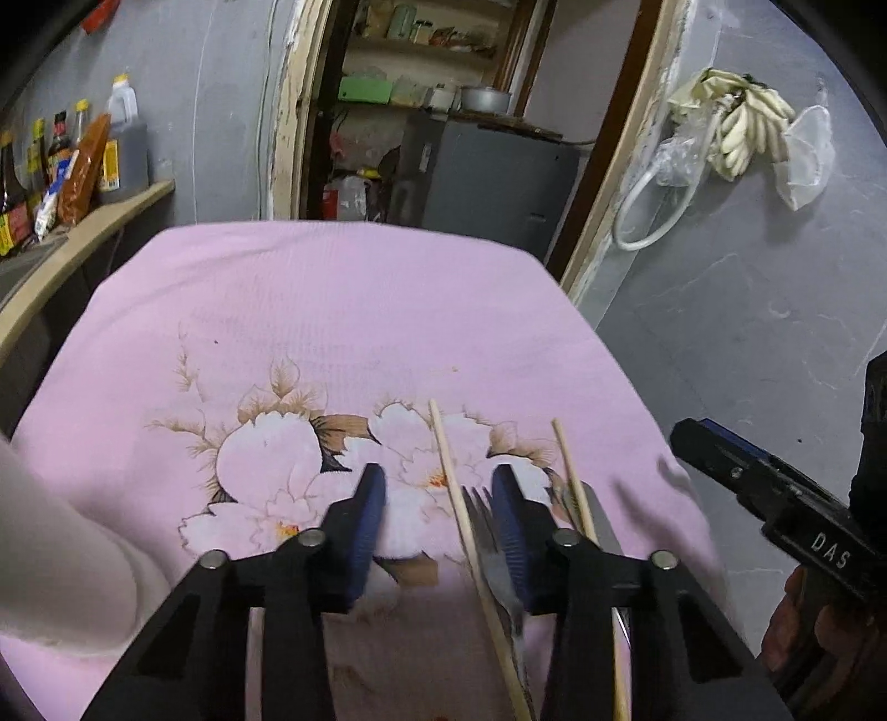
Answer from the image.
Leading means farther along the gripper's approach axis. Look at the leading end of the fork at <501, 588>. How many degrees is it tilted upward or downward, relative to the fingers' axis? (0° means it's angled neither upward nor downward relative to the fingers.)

Upward by 31°

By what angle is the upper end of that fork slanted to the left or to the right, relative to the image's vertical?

To the left by 17°

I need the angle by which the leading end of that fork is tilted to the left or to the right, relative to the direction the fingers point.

To the left by 14°

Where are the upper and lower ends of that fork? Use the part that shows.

<470, 484> and <531, 688>

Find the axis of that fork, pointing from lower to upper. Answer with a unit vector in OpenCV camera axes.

x=-0.22, y=-0.65, z=0.72

